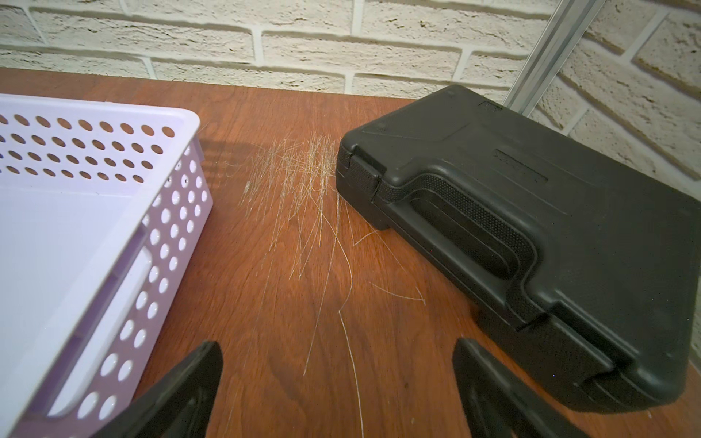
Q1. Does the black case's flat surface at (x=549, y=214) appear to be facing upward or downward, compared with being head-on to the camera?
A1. up

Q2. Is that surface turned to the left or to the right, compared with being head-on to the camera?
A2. right

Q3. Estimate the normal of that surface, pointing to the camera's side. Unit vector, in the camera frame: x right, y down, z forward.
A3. [0.14, -0.65, -0.75]

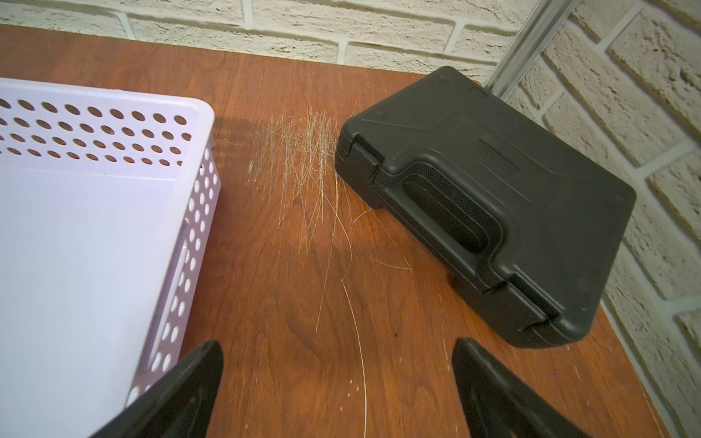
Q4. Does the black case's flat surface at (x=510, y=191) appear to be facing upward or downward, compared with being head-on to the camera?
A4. up

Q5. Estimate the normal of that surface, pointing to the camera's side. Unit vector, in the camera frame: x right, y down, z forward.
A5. [0.22, -0.51, -0.84]

